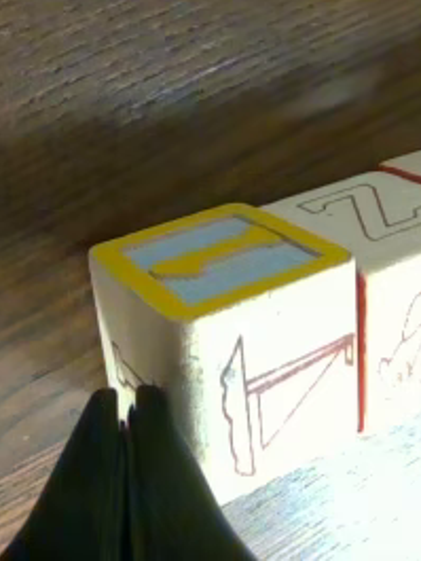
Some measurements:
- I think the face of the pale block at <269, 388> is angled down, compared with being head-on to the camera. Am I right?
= Yes
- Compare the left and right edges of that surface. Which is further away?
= Right
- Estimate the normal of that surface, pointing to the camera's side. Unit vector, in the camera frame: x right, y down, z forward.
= (0.50, 0.33, -0.80)
